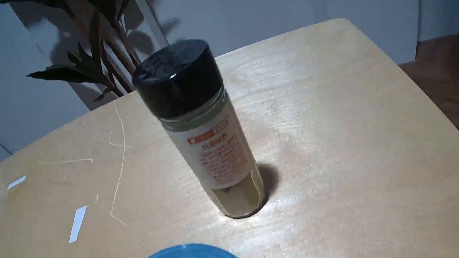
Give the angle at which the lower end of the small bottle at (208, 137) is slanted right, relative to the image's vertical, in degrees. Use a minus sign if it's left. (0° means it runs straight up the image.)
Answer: 27
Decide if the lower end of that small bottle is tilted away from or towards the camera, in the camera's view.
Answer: away from the camera
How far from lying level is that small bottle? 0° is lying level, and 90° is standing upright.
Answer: 89°
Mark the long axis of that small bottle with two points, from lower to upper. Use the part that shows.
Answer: (248, 216) and (163, 48)
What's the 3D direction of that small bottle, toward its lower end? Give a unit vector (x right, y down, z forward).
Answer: (0.32, 0.75, 0.57)
